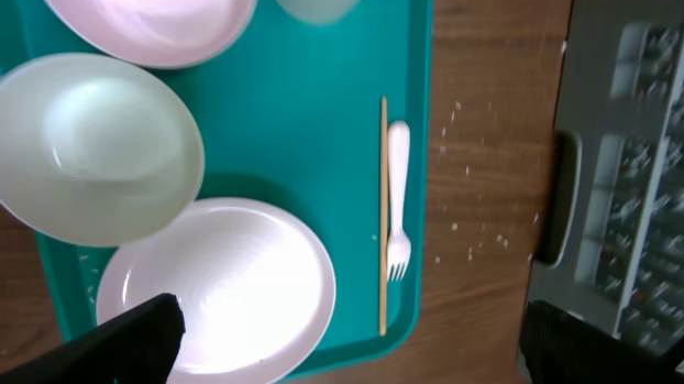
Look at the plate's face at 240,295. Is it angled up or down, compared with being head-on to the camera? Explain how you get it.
Normal (right, down, forward): x=0.28, y=0.26, z=-0.92
Result: Down.
